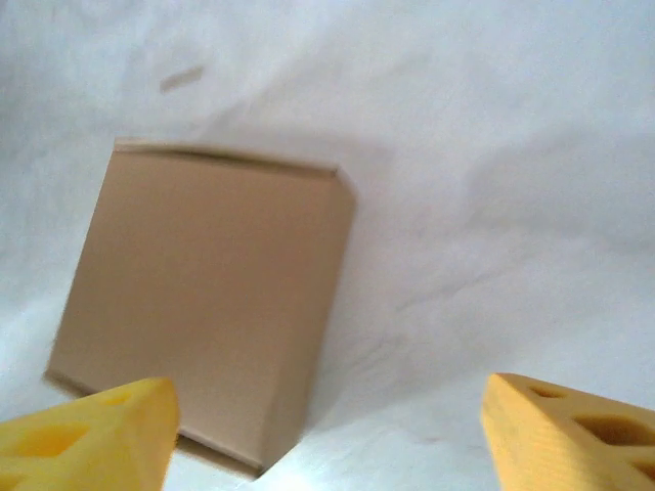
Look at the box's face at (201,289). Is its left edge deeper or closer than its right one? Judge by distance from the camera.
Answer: deeper
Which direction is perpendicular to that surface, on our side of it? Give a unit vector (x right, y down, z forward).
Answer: [-0.30, -0.20, -0.93]
